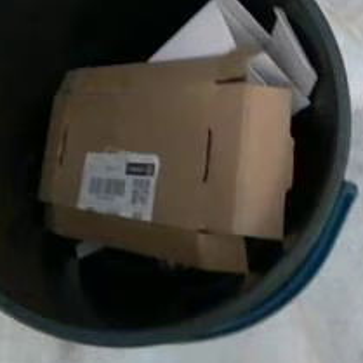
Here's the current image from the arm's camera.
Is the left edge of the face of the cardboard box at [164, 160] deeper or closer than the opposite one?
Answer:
deeper
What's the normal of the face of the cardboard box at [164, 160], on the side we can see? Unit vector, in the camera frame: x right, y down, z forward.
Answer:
x=-0.70, y=-0.07, z=-0.71
